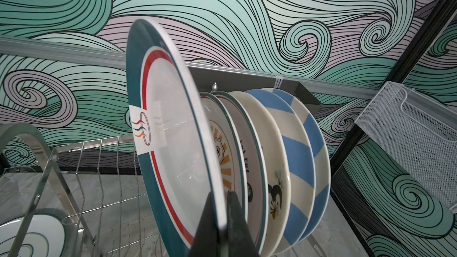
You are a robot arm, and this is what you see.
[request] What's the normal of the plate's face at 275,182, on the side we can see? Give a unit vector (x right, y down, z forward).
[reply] [-0.69, -0.06, -0.72]
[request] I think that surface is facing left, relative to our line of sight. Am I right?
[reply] Yes.
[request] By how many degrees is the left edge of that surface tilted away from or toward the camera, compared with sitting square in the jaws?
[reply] Away by 46 deg.
